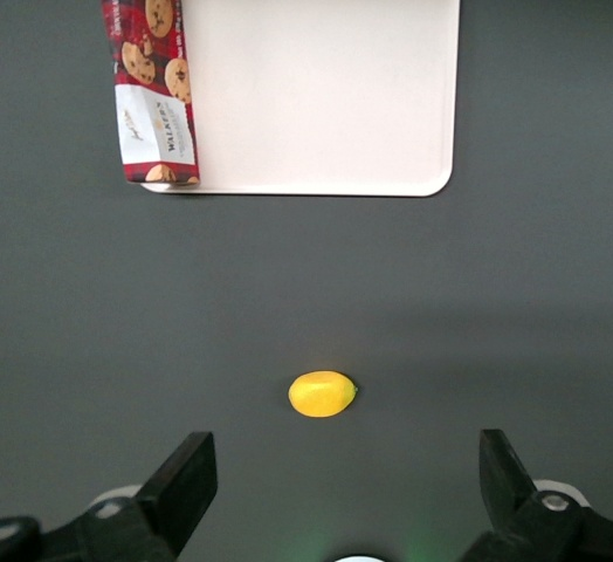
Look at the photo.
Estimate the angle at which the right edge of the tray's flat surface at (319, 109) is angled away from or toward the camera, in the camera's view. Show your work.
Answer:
Normal (right, down, forward): [-0.16, 0.21, -0.96]
Result: Toward by 7 degrees.
